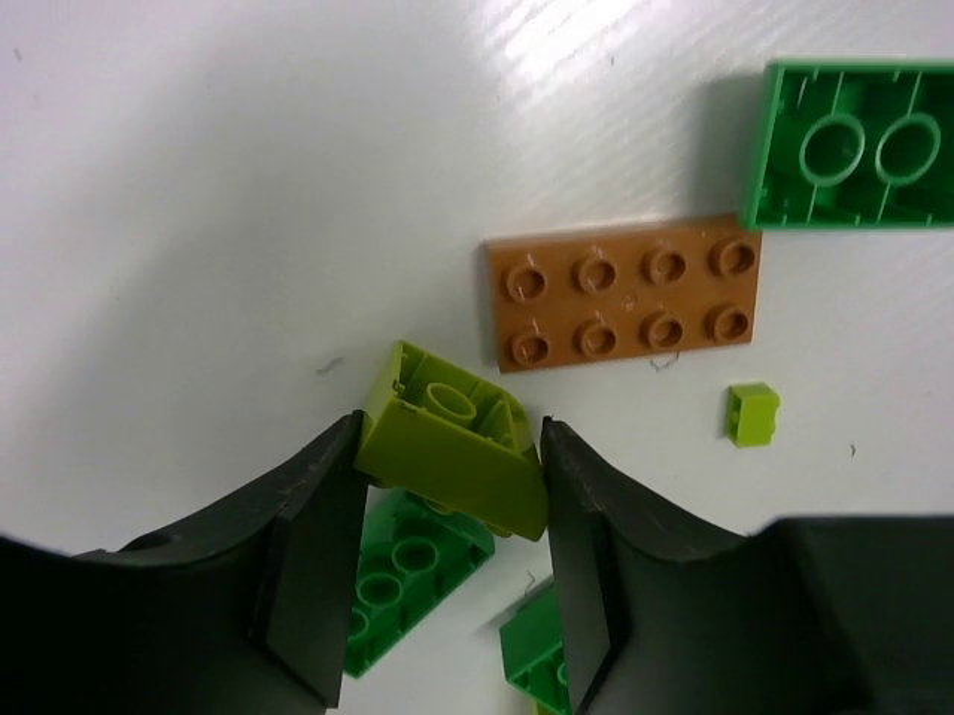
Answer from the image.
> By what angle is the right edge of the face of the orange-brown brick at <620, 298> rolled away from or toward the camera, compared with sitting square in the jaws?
away by 4 degrees
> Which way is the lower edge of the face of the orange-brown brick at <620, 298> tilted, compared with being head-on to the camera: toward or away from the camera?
away
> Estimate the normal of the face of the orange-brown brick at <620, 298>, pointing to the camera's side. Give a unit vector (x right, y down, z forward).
x=0.06, y=0.38, z=-0.92
